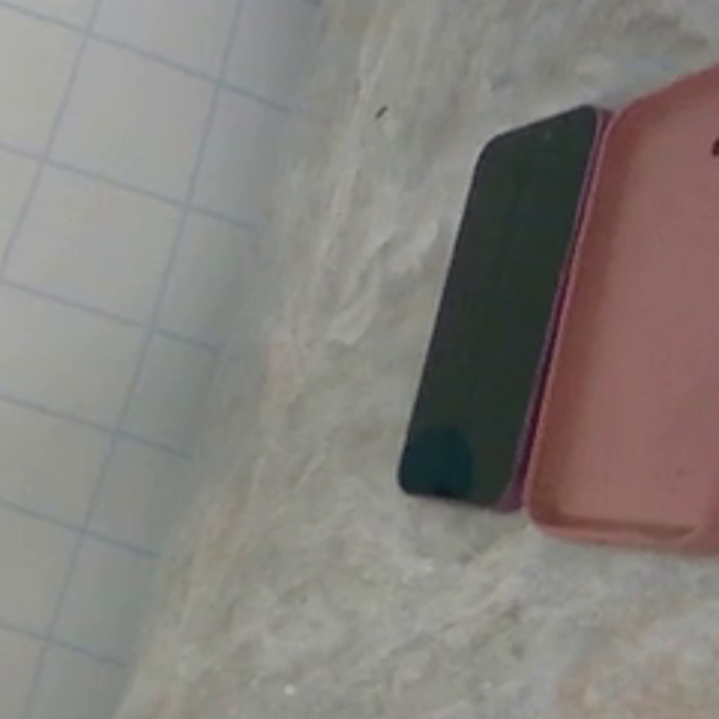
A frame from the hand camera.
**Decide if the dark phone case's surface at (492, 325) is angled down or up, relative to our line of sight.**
up

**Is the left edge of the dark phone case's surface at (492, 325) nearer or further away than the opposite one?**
further away

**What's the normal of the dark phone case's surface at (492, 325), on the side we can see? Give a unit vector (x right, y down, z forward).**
(-0.85, -0.29, -0.44)

